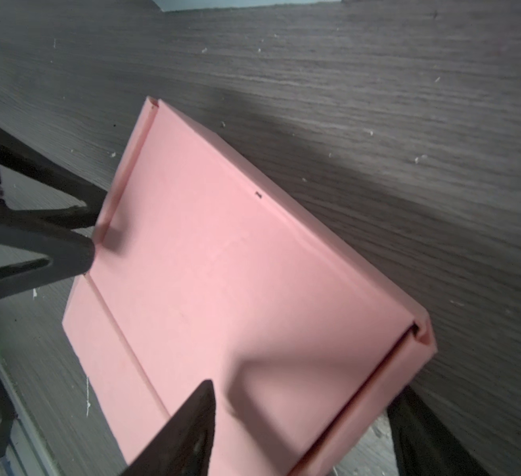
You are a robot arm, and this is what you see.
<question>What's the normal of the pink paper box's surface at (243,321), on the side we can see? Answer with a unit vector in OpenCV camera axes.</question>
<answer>x=-0.60, y=-0.06, z=-0.80</answer>
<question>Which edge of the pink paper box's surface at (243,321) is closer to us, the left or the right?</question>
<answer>the right edge</answer>
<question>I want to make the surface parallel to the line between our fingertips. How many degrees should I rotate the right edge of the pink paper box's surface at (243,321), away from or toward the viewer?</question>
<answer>turn it 28° away from the viewer</answer>
